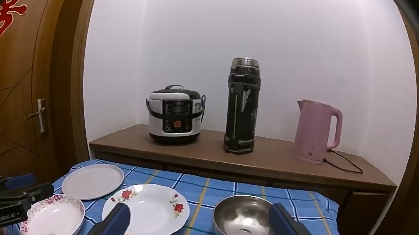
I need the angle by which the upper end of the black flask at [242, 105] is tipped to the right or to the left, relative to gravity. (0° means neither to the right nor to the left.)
left by 2°
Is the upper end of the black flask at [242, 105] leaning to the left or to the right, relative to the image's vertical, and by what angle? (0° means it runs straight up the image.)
right by 3°
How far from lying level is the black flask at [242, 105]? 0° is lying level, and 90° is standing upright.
88°
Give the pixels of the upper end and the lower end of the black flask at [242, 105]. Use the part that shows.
[243, 57] and [238, 154]
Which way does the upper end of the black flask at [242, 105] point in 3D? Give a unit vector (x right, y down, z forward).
x=0.04, y=-0.99, z=-0.10
